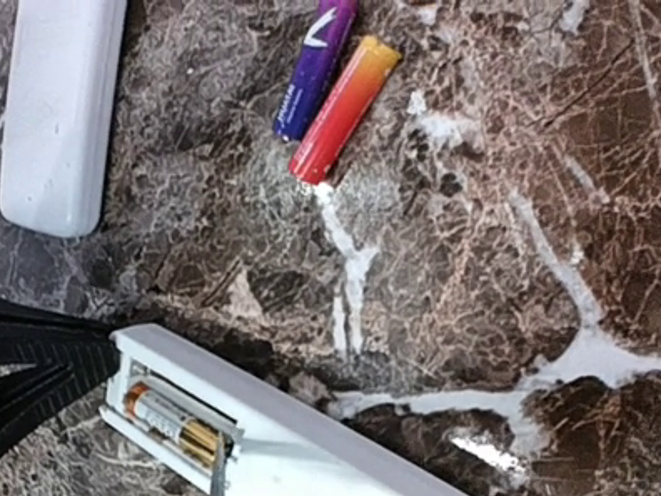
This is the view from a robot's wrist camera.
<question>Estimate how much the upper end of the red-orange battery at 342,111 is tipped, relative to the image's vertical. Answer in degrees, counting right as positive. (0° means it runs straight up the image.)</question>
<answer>31</answer>
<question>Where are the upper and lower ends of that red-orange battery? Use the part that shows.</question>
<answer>383,42 and 301,180</answer>
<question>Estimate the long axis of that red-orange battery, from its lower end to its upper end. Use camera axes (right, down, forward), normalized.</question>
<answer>[0.52, -0.80, -0.30]</answer>
